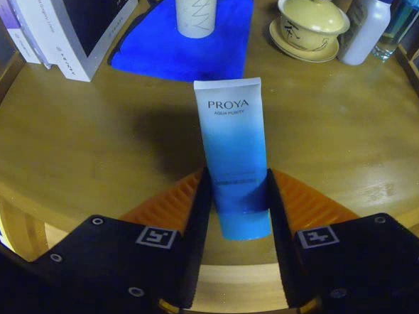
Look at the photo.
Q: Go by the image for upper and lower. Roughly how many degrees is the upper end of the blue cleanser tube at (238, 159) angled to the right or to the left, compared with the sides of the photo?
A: left by 7°
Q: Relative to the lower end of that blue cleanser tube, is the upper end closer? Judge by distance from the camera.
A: yes
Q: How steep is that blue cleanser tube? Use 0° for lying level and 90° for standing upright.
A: 32°
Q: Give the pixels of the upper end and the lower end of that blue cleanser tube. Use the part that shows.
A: (228, 78) and (248, 239)
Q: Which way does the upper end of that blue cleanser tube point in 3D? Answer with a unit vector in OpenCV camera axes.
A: x=-0.11, y=-0.95, z=-0.29
